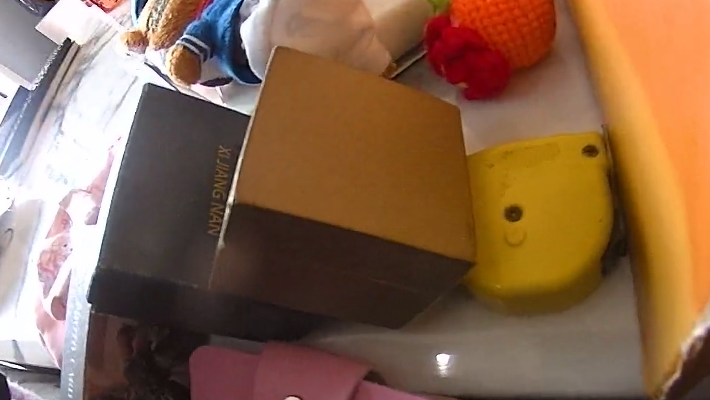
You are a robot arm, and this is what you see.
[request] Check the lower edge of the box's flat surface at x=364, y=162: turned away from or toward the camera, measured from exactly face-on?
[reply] toward
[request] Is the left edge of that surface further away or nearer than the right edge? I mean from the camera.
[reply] nearer
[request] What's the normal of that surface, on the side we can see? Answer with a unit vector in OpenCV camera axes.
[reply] (0.38, -0.55, -0.75)
